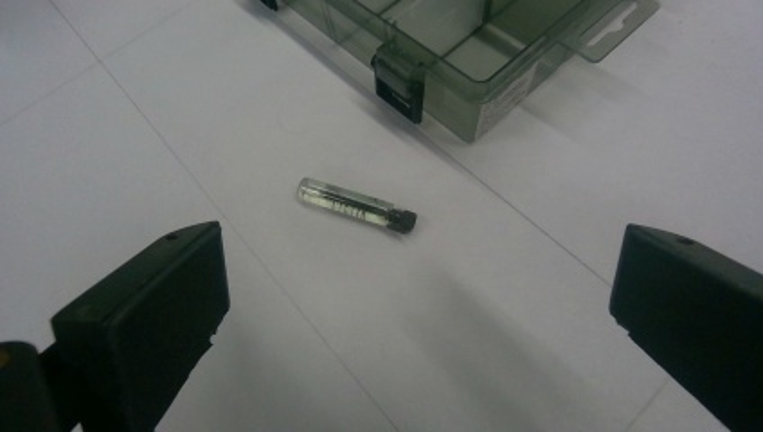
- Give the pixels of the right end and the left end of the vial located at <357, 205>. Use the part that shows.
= <414, 224> and <298, 186>
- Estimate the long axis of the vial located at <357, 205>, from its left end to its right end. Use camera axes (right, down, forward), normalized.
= x=0.90, y=0.30, z=-0.30
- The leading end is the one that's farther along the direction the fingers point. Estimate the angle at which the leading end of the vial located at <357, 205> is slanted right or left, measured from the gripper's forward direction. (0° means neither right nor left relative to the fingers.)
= 67 degrees left
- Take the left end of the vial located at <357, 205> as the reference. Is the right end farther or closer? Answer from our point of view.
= closer
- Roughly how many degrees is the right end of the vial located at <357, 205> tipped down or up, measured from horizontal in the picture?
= 18 degrees down
